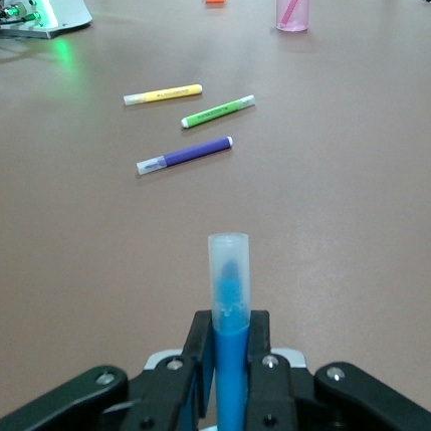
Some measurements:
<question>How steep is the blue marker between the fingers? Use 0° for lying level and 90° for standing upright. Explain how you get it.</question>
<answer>Ends: upper (x=229, y=233); lower (x=232, y=430)
Axis, lower to upper (right, down, forward): (-0.02, -1.00, -0.03)
Up: (-0.09, -0.74, -0.66)
Result: 50°</answer>
